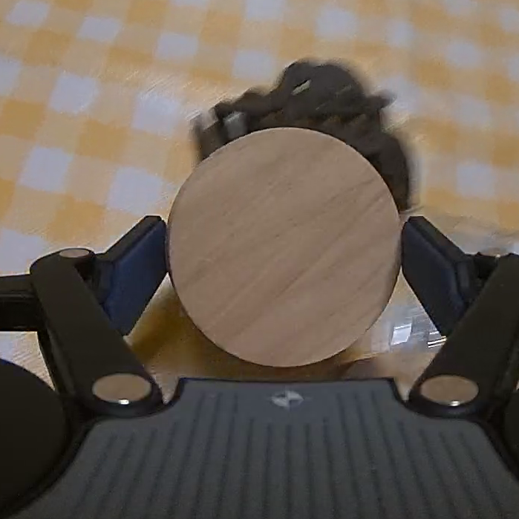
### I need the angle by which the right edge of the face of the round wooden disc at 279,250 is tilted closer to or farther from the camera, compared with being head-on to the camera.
Farther by 2°

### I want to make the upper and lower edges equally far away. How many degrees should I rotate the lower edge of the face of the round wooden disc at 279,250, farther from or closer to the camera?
Turn it farther from the camera by 1°

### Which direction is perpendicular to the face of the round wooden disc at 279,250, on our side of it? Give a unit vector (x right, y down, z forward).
x=0.00, y=0.00, z=-1.00

